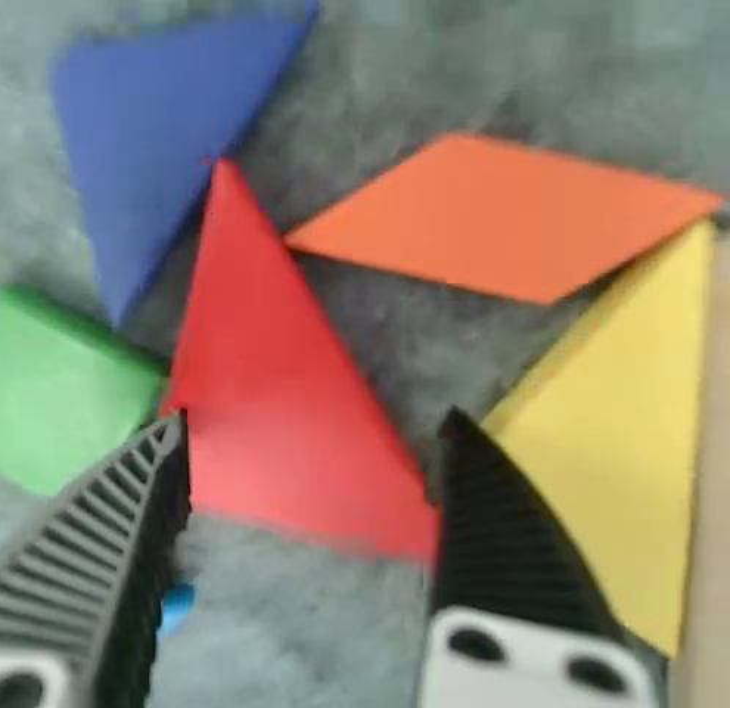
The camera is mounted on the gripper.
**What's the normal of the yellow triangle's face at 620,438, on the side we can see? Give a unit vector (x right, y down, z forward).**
(0.18, 0.39, -0.90)

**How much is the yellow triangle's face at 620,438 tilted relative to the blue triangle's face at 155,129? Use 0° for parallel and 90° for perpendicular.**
11 degrees

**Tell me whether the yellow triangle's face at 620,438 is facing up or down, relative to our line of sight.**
Down

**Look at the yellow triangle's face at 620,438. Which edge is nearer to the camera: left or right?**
Left

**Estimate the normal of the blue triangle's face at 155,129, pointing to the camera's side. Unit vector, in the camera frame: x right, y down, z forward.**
(0.08, 0.24, -0.97)

